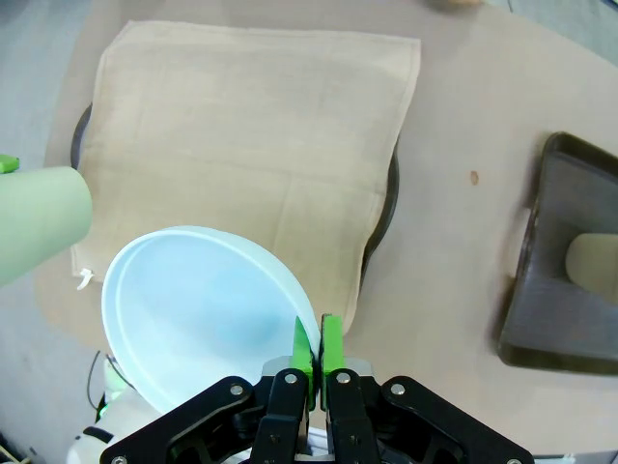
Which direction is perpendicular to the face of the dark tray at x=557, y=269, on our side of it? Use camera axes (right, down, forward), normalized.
x=-0.12, y=0.08, z=-0.99

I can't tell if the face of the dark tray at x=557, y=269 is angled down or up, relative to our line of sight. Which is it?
down

